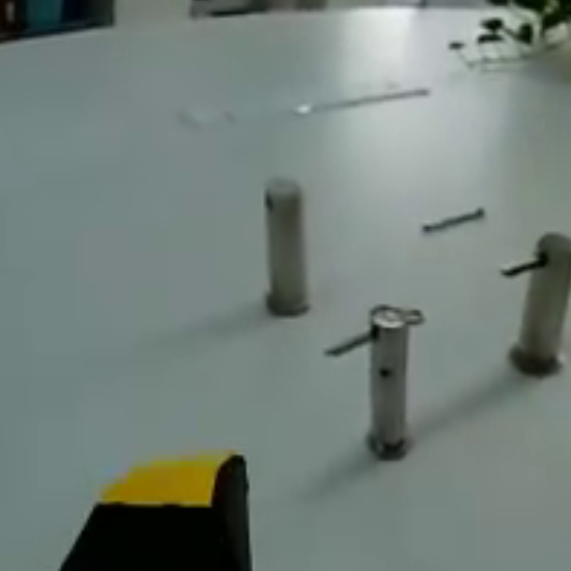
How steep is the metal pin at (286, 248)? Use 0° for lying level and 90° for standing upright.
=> 89°.
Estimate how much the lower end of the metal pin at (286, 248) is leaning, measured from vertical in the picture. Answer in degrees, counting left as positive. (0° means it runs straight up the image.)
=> -2
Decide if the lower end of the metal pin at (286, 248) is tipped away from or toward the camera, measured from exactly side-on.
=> Away.
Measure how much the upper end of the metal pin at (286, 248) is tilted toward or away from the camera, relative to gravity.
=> Away by 1°.
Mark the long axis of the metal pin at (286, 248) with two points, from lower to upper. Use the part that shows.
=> (289, 314) and (285, 181)
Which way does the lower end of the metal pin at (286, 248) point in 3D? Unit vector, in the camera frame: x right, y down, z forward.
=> x=0.04, y=0.85, z=0.53
